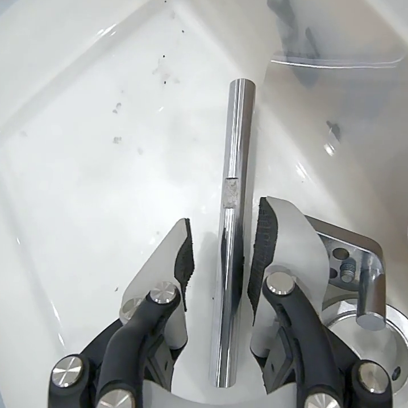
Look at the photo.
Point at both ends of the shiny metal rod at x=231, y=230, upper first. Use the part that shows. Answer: x=241, y=78 and x=219, y=387
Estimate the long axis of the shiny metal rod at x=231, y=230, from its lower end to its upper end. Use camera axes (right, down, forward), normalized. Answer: x=0.08, y=-0.99, z=0.13
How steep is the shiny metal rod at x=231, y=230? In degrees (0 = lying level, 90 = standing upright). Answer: 0°.
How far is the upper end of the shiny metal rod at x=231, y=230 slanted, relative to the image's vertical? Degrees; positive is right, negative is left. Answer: 4
